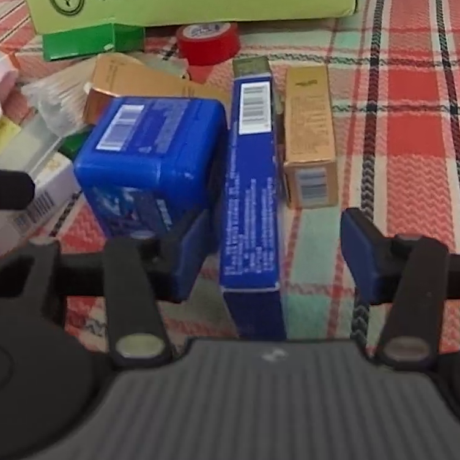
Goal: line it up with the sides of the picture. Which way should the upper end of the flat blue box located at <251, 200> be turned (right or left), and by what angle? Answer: turn it 1° left
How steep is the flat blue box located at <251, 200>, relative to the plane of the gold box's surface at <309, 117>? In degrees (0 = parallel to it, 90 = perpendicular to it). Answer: 3°
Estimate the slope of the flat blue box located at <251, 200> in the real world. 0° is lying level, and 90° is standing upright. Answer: 0°
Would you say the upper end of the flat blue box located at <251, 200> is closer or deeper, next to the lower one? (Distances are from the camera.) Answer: deeper
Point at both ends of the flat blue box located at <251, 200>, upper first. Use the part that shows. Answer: <254, 60> and <249, 340>
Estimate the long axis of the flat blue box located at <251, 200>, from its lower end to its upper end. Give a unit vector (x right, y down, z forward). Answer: x=0.05, y=-0.82, z=0.57
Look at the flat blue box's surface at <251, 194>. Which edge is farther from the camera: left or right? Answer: left
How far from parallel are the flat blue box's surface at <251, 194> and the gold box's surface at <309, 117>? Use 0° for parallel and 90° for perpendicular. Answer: 2°
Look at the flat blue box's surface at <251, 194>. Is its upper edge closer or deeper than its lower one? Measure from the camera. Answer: deeper
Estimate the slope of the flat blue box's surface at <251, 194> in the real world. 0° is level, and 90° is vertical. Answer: 2°
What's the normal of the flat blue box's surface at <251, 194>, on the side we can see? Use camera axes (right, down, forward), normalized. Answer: x=-0.19, y=-0.59, z=-0.79
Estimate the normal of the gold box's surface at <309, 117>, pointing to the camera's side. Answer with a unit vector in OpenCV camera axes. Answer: x=-0.20, y=-0.61, z=-0.77
